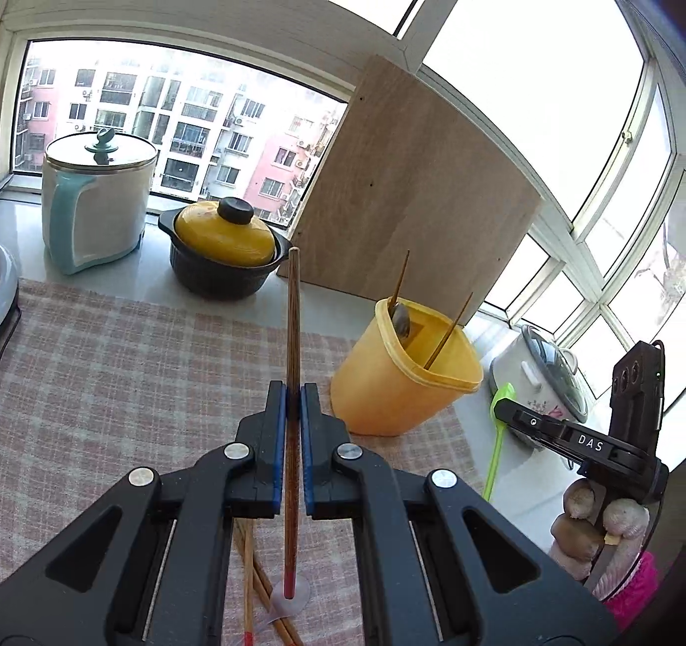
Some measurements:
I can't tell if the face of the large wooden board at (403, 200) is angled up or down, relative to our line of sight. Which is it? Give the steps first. Normal (right, down, forward): [0.32, 0.63, -0.70]
Result: Down
